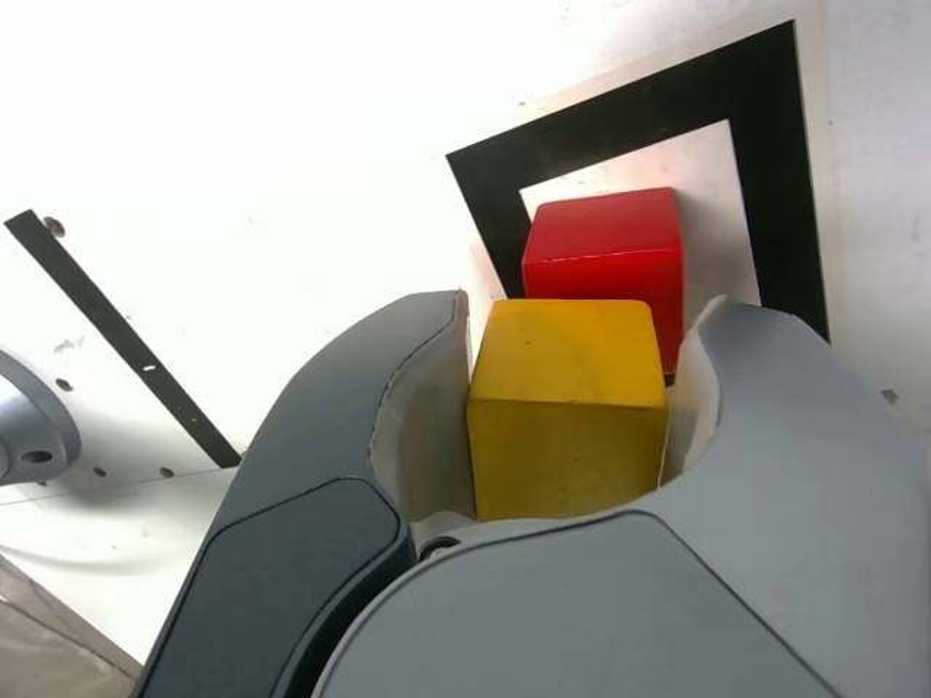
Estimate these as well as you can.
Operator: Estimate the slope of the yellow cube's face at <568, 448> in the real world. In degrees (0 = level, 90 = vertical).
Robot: 9°
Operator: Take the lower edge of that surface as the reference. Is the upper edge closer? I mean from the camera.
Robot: yes
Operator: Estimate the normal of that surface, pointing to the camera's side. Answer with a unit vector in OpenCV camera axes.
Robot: x=-0.19, y=0.45, z=-0.87
